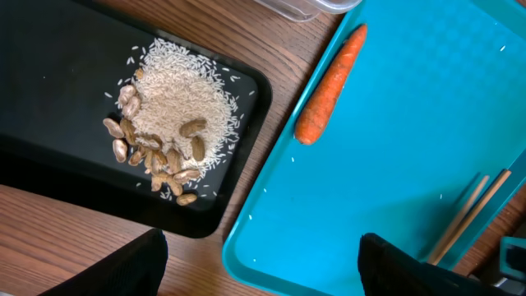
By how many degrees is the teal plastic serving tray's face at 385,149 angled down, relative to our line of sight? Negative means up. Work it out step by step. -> Normal (right, down, forward): (0.08, 0.32, -0.94)
Result: 21
